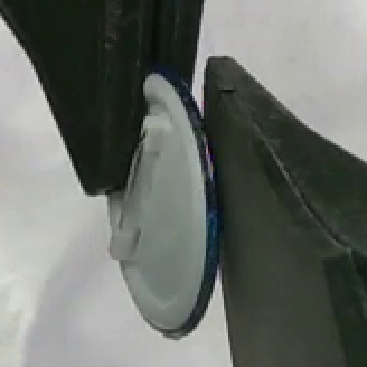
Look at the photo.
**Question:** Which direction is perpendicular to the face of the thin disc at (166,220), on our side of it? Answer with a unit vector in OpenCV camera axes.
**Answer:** [-0.85, 0.11, -0.52]

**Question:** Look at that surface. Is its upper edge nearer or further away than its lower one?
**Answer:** Nearer.

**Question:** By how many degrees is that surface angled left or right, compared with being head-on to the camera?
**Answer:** Left by 60 deg.

